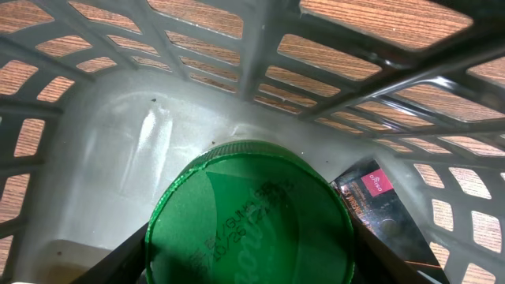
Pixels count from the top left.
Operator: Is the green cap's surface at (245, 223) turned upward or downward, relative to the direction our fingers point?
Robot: upward
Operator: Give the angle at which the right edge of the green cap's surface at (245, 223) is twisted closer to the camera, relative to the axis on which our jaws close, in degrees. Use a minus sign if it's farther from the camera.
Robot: -2
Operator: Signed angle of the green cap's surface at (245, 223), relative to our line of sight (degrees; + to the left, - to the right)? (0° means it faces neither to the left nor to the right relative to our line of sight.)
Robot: 0
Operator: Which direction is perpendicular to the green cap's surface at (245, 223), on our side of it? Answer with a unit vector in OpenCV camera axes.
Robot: [0.03, 0.01, -1.00]
